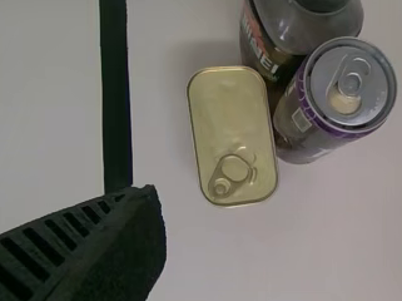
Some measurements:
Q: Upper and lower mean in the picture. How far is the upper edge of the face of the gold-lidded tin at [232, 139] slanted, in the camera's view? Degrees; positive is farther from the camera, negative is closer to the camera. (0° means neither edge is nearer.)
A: 8
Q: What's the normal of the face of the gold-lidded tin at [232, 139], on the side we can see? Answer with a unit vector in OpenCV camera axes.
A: (-0.02, -0.11, -0.99)
